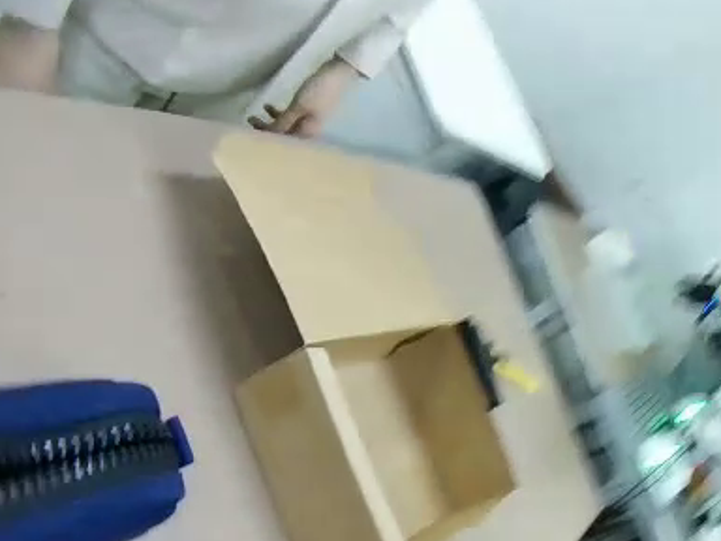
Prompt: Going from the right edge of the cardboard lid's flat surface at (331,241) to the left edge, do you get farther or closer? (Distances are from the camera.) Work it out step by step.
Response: Normal (right, down, forward): [0.70, -0.55, -0.45]
Result: Closer

